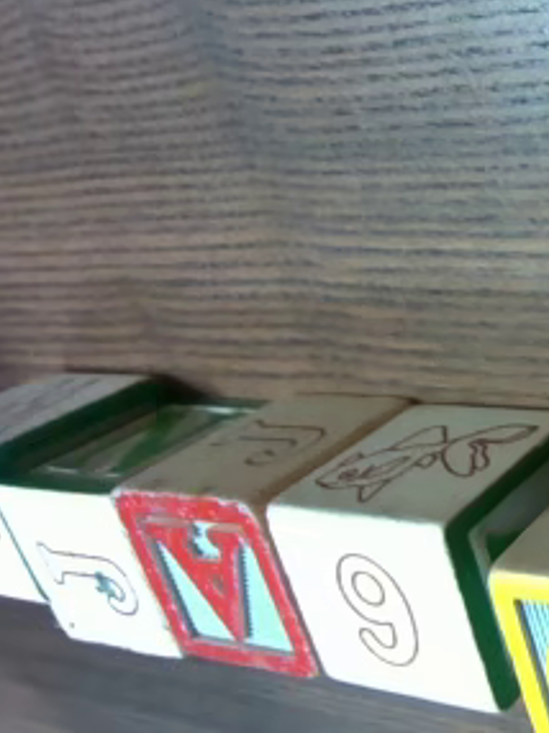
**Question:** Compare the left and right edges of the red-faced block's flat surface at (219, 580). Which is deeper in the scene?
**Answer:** left

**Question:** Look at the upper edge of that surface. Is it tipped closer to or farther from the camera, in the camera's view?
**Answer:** closer

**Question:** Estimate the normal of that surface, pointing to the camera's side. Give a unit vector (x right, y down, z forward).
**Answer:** [-0.74, 0.41, -0.54]

